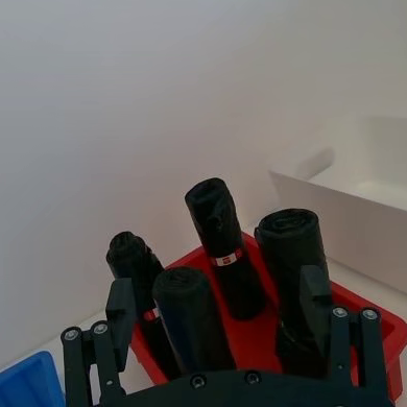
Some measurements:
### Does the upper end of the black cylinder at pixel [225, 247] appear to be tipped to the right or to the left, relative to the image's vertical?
Left

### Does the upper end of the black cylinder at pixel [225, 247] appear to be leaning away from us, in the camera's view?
No

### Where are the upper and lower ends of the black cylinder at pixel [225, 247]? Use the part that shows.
[202, 181] and [250, 318]

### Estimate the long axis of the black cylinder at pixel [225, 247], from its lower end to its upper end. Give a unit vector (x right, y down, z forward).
[-0.30, -0.82, -0.48]

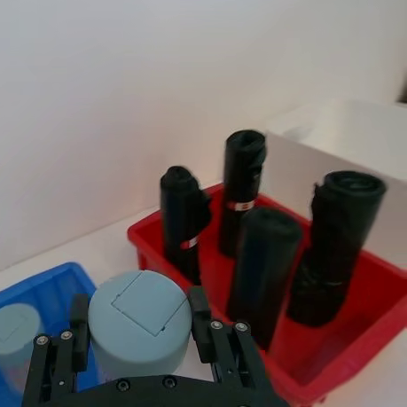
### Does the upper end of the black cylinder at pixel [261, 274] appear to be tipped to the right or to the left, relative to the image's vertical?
Right

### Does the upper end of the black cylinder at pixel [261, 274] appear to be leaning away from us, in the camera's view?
No

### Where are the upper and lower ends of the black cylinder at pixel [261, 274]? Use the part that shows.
[274, 208] and [247, 343]

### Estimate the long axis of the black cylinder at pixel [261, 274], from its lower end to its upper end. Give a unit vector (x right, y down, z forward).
[0.07, -0.85, -0.53]

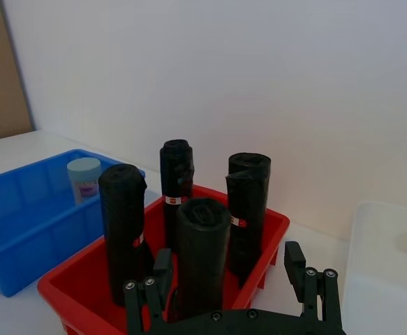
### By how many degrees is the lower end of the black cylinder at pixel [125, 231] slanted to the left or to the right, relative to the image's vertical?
6° right

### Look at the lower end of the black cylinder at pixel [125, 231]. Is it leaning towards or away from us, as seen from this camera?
Away

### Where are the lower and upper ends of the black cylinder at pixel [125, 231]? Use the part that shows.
[133, 303] and [118, 164]

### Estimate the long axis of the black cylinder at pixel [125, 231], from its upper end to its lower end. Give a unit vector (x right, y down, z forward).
[-0.05, 0.89, 0.46]

